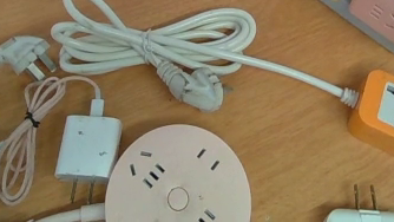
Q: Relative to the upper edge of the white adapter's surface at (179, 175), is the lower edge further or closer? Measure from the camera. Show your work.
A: Normal (right, down, forward): (0.00, -0.33, -0.95)
Result: Closer
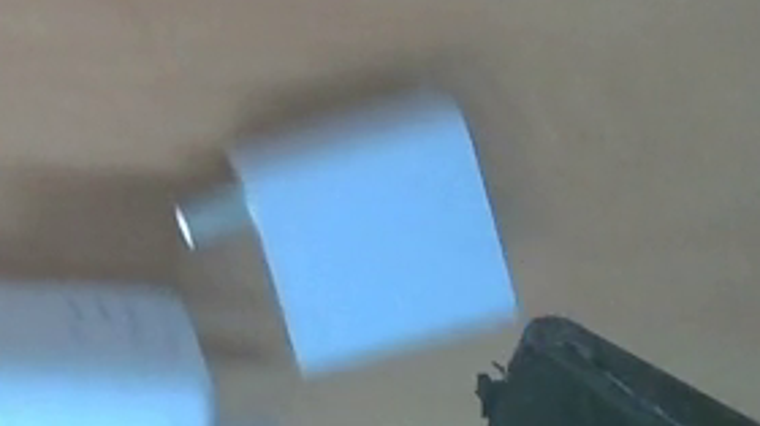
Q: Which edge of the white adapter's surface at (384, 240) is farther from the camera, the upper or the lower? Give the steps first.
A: Normal (right, down, forward): (0.29, 0.22, -0.93)
Result: Lower
